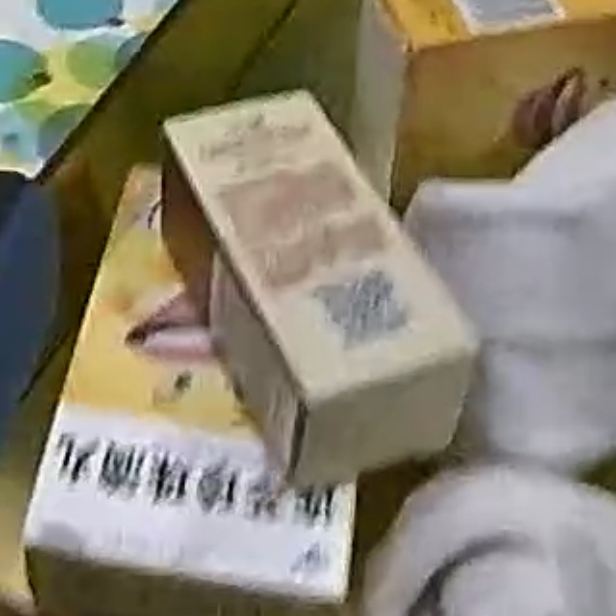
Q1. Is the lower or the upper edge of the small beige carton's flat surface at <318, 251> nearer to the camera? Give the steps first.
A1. Normal (right, down, forward): [0.08, -0.59, -0.80]
Result: Lower.

